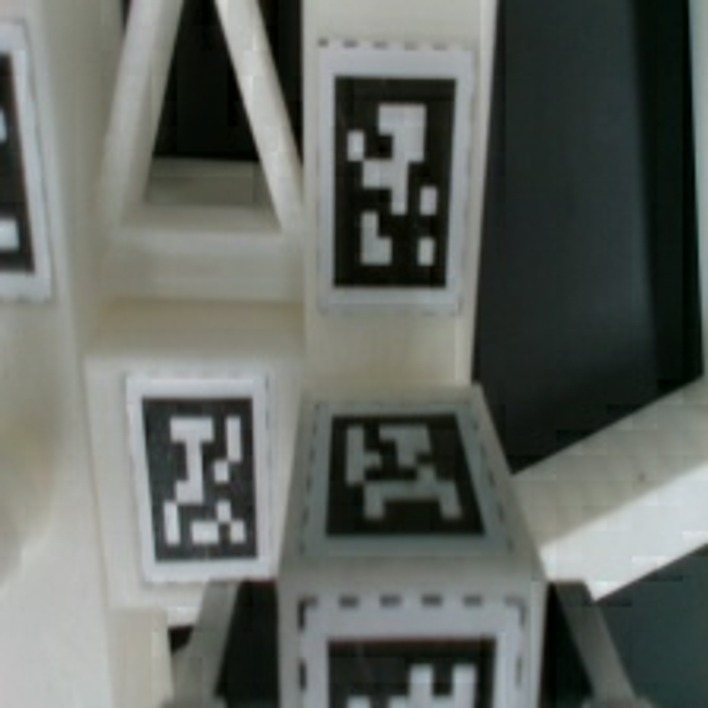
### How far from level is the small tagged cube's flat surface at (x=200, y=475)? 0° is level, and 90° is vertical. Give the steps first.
Normal (right, down, forward): (0.04, 0.38, -0.92)
Up: (0.02, 0.40, -0.92)
Result: 2 degrees

